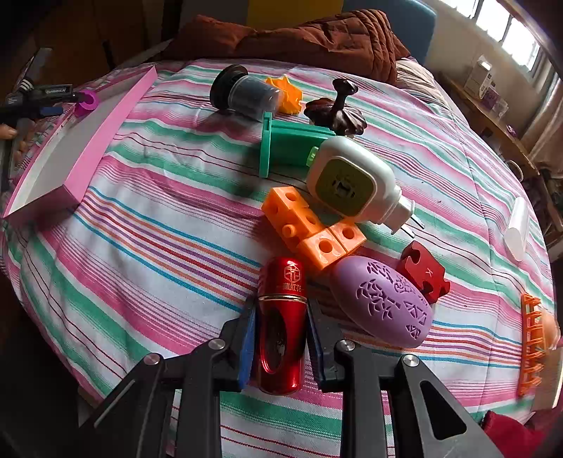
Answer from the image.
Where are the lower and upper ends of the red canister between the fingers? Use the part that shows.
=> [277, 394] and [284, 257]
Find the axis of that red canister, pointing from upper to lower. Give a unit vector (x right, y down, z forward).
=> (-0.04, 0.89, -0.46)
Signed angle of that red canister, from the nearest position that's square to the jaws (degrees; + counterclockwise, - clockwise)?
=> -3
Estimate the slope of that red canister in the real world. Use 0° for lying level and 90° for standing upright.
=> 2 deg.
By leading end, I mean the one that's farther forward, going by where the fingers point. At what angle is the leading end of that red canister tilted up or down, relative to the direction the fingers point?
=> Up by 52 deg.
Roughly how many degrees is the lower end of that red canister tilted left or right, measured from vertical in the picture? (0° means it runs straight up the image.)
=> Left by 3 deg.
